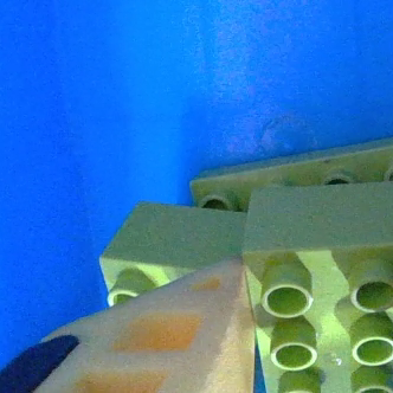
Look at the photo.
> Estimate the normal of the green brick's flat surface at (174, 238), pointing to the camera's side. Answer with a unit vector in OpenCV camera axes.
x=-0.18, y=-0.73, z=-0.66
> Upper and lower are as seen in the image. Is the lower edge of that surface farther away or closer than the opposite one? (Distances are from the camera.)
Closer.
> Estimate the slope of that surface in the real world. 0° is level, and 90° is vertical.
67 degrees.
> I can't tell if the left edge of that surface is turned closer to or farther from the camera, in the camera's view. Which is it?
Farther.
